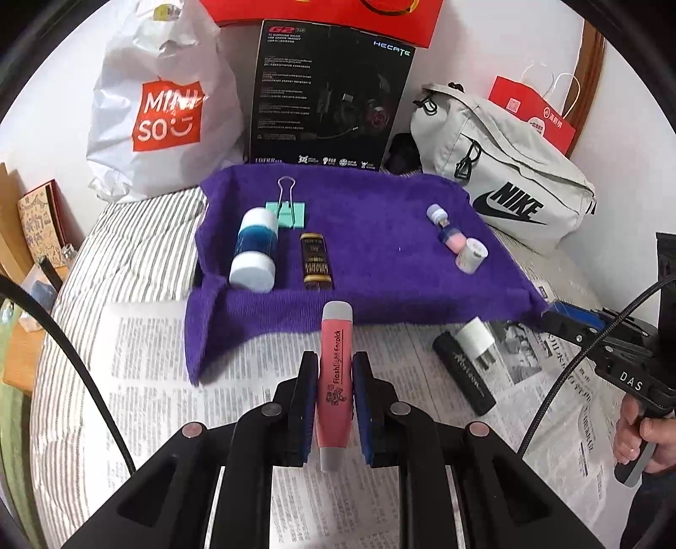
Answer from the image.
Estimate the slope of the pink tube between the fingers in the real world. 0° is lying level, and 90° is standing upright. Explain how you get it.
Ends: upper column 339, row 301; lower column 331, row 471
Axis, lower to upper (right, down, forward): (0.04, -0.85, 0.52)
Up: (0.18, -0.68, -0.71)
Result: 12 deg
